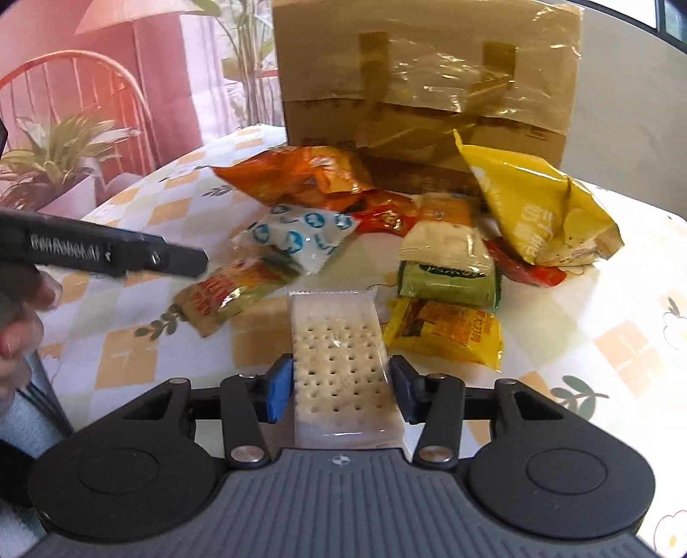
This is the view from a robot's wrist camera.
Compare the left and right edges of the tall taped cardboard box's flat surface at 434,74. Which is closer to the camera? right
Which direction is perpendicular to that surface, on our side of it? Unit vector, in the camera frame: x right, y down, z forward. x=-0.43, y=0.56, z=-0.71
